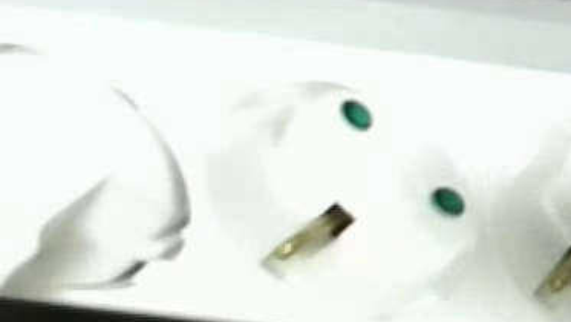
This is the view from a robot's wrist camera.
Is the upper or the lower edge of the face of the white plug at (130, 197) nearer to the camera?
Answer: upper
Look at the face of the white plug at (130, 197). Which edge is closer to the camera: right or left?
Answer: right
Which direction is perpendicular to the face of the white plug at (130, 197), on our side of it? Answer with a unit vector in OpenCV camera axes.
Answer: x=-0.46, y=0.30, z=-0.84
